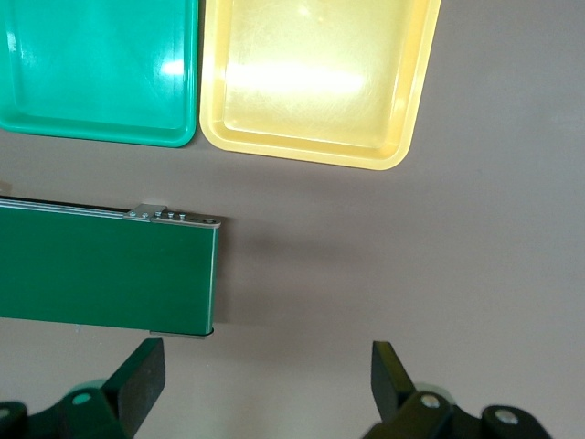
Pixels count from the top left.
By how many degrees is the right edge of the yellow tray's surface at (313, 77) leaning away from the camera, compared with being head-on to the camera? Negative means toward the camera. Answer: 4
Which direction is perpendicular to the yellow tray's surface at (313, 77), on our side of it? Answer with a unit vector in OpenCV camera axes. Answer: x=0.02, y=0.28, z=-0.96
